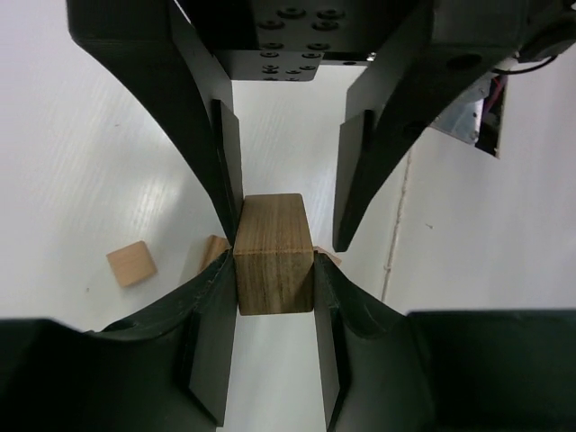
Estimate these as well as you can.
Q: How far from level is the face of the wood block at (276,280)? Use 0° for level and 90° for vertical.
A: 33 deg
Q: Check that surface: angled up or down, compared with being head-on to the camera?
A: down
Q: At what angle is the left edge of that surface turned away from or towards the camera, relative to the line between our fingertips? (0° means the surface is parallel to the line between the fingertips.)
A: 3 deg towards
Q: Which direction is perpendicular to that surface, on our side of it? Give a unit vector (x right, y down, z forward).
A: (0.04, 0.39, -0.92)
